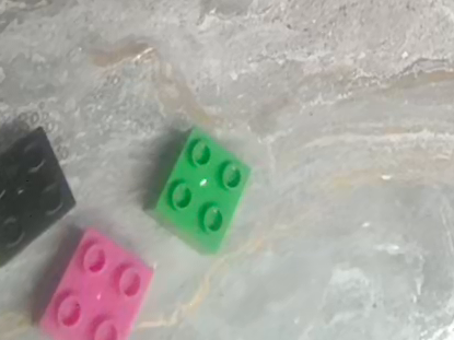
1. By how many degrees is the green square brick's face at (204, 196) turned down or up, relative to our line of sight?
down by 2 deg
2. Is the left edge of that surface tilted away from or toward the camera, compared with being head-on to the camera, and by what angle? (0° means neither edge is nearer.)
toward by 13 deg
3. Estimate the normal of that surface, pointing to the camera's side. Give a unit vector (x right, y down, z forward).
x=0.25, y=0.01, z=-0.97
